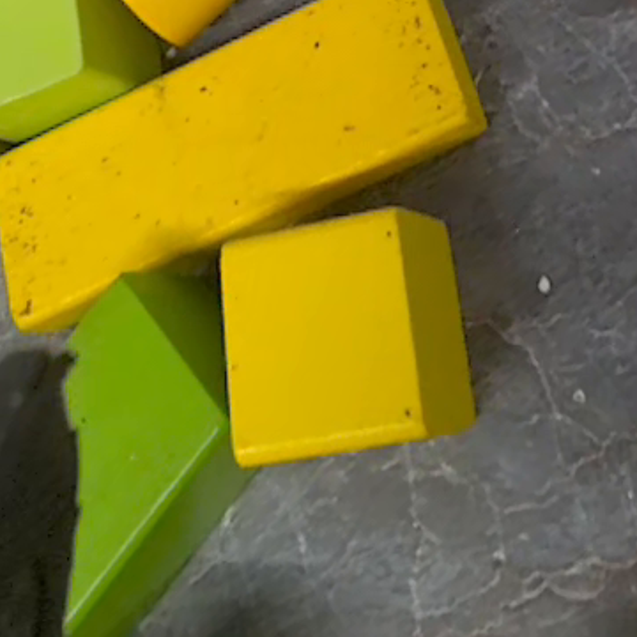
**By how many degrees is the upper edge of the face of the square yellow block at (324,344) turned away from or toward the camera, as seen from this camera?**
Away by 1 degree.

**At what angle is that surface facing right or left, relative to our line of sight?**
Left by 22 degrees.

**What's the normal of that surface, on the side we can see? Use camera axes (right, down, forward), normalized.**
x=-0.38, y=-0.04, z=-0.93

